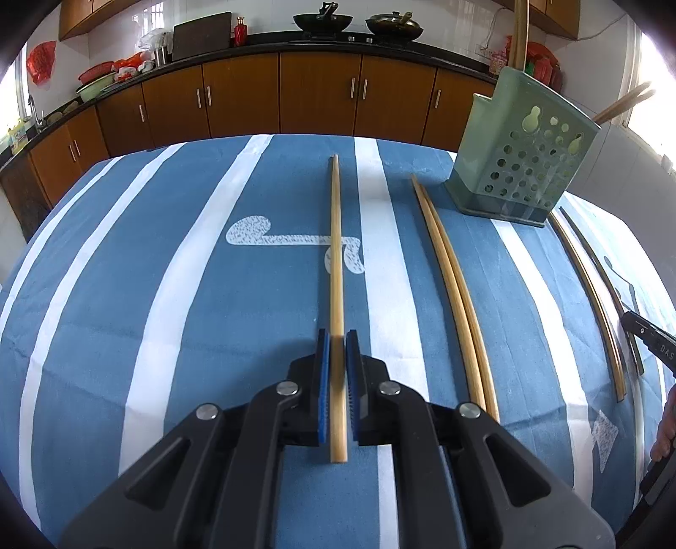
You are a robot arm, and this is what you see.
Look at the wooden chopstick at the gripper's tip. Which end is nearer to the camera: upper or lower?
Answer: The lower end.
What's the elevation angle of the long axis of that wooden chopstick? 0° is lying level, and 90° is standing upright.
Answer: 1 deg.
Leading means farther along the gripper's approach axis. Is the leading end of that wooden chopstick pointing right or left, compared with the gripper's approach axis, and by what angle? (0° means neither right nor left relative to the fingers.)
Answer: 0 deg.
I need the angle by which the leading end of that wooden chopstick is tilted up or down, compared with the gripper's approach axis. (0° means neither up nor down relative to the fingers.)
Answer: 35 deg up.
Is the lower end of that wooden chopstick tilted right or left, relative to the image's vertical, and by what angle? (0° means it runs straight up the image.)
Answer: 1 deg right.
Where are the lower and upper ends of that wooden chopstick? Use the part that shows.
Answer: column 338, row 462 and column 335, row 154
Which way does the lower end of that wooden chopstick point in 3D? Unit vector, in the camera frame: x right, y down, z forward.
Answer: (0.01, 0.77, -0.64)
